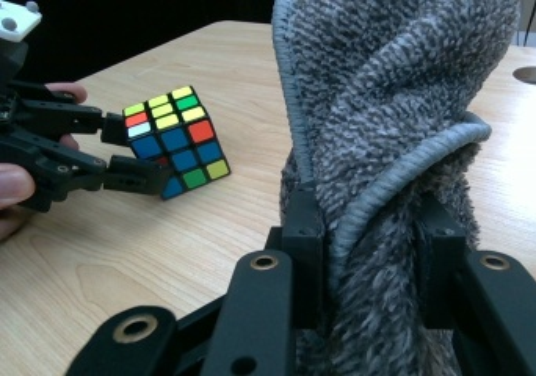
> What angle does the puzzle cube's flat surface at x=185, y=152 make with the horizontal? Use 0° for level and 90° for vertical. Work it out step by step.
Normal (right, down, forward): [0.36, 0.53, -0.76]
Up: [-0.21, -0.75, -0.63]
Result: 89 deg.
